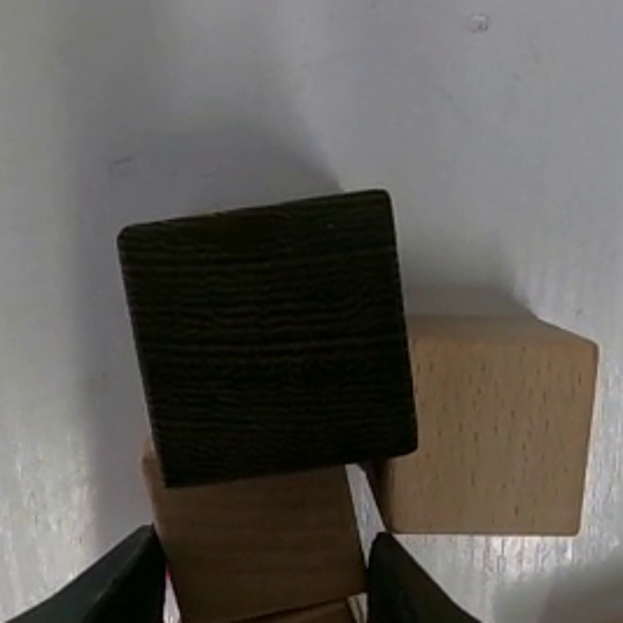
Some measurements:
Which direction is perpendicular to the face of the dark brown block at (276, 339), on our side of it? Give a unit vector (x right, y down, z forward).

x=0.06, y=0.13, z=-0.99

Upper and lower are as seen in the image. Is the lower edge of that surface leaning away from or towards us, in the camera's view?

away

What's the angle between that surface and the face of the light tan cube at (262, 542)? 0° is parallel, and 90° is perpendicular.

3 degrees

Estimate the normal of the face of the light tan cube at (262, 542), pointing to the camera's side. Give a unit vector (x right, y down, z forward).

x=0.03, y=0.08, z=-1.00

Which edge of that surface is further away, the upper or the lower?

lower

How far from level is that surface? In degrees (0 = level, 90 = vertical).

3 degrees

